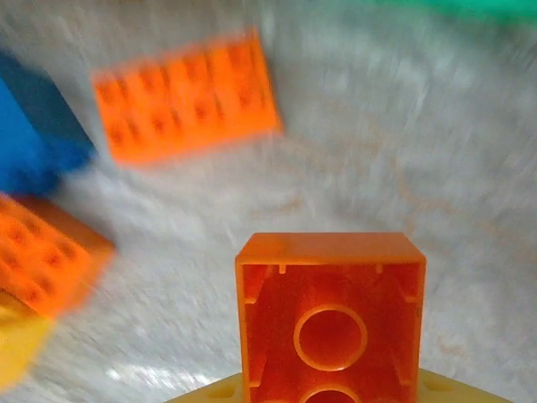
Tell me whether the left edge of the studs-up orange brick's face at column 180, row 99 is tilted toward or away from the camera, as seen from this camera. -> away from the camera
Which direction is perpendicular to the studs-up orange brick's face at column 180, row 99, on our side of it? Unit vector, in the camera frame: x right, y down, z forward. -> [-0.20, -0.05, -0.98]
